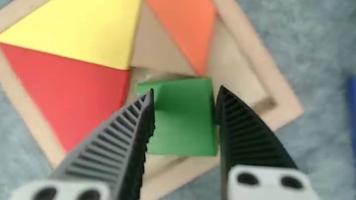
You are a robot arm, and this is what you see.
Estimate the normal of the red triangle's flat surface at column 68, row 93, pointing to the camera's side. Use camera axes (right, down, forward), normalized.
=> (-0.09, 0.14, -0.99)
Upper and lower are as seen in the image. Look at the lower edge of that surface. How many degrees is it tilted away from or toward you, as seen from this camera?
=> Away from me by 7°
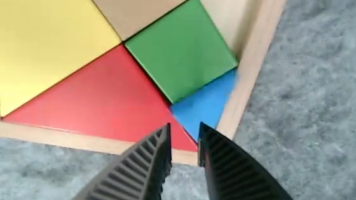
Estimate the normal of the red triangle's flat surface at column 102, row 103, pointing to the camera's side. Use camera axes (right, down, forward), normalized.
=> (-0.03, 0.50, -0.87)
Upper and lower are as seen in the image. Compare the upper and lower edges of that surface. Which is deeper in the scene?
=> The lower edge
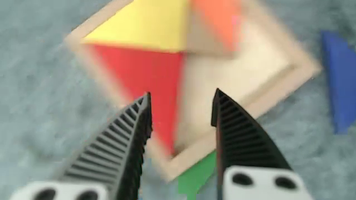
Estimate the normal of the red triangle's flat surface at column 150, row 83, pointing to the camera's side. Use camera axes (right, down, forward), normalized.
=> (-0.09, 0.00, -1.00)
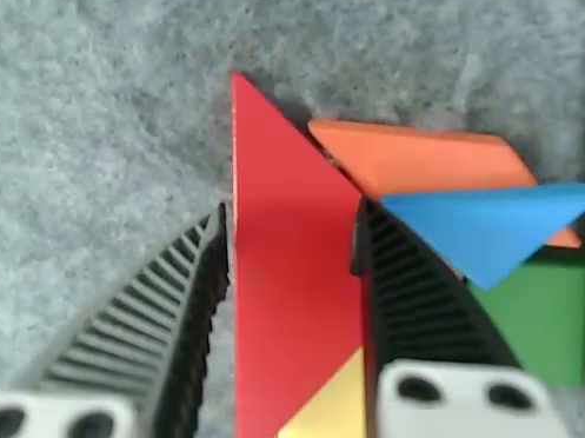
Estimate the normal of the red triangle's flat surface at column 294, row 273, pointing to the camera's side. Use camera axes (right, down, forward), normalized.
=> (0.04, 0.31, -0.95)
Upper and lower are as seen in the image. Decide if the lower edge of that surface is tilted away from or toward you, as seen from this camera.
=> Away from me
